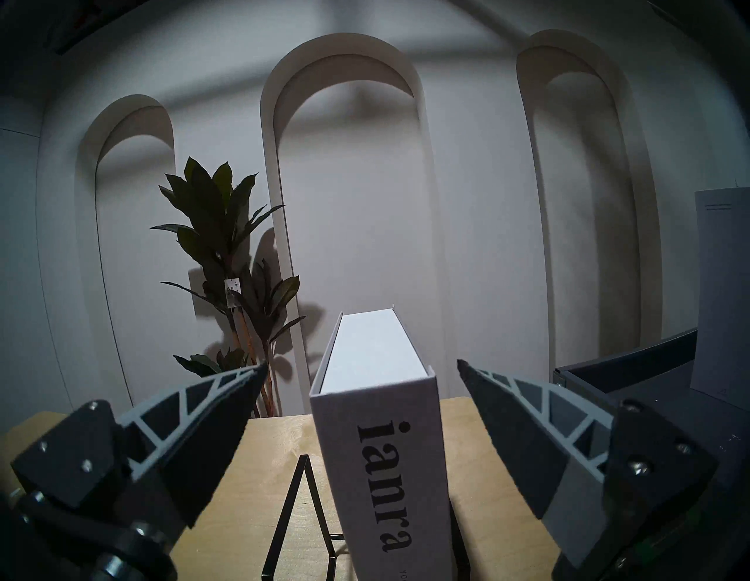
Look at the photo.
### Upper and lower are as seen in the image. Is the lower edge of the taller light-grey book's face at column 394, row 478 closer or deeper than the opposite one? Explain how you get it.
Normal (right, down, forward): (0.02, 0.12, -0.99)
Result: Deeper

